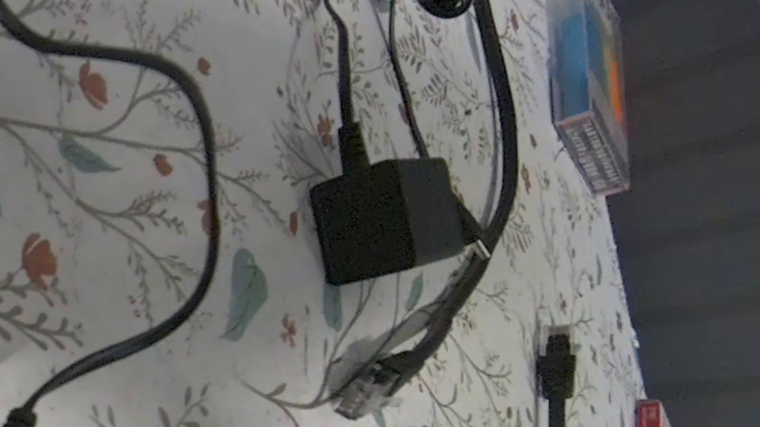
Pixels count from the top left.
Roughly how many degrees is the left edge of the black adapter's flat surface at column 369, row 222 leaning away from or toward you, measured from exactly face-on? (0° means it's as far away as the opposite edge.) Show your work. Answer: Normal (right, down, forward): [-0.25, 0.01, -0.97]
Result: 15° away from me
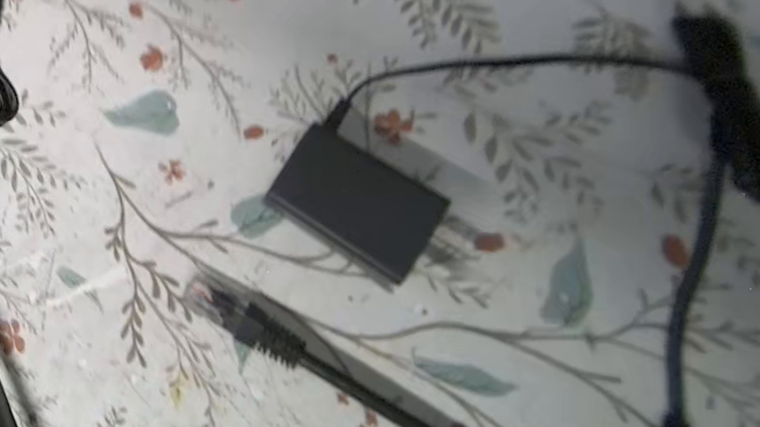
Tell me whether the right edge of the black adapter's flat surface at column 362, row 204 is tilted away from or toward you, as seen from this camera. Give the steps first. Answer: Normal (right, down, forward): [0.21, -0.09, -0.97]
Result: away from me
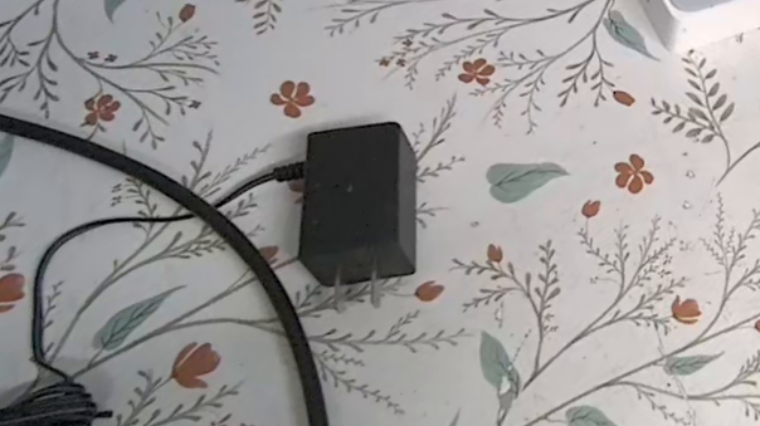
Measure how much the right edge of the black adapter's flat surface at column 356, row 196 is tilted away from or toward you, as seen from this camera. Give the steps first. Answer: Normal (right, down, forward): [-0.25, -0.46, -0.85]
Result: 18° toward me
